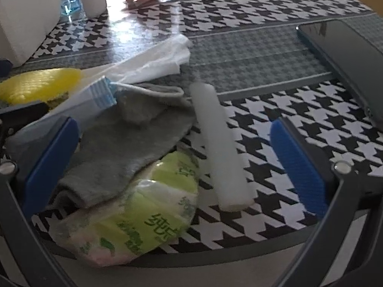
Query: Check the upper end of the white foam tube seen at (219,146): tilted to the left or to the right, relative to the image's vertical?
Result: Left.
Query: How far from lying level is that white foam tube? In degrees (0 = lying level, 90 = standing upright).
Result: 1 degree.
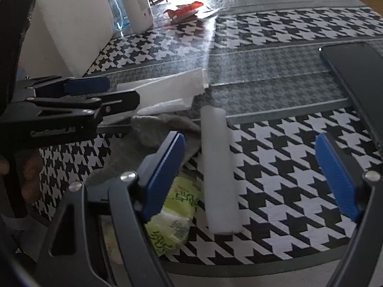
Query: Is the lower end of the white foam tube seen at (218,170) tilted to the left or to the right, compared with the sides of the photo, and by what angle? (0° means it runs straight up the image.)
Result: 5 degrees right.
